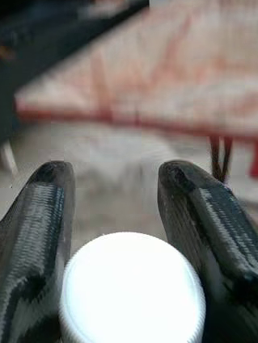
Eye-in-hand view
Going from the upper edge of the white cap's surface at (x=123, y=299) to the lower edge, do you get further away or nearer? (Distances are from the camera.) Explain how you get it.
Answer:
Normal (right, down, forward): (0.00, -0.60, -0.80)
Result: nearer
